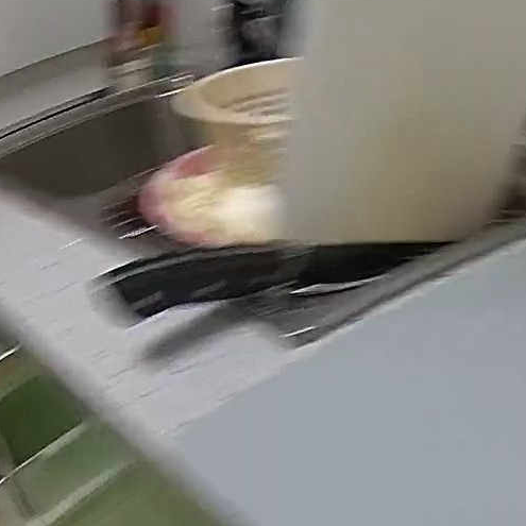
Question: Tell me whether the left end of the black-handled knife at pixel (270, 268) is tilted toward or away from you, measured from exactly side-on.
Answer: Toward.

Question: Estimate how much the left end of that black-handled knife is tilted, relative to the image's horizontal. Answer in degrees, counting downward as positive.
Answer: 6

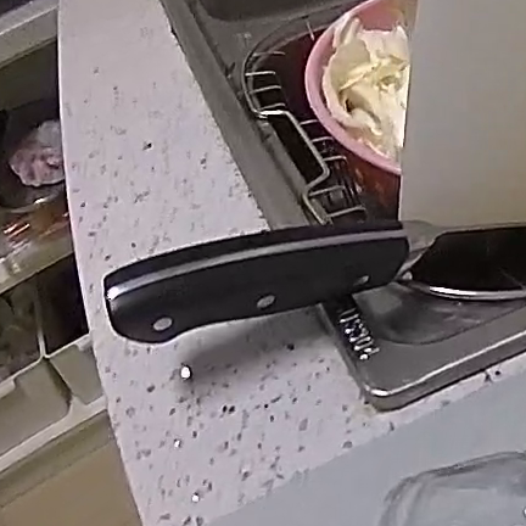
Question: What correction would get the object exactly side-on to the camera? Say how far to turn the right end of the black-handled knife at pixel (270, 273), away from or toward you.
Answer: Turn it 18° toward me.

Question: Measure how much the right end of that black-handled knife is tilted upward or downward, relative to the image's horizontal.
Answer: 13° up.

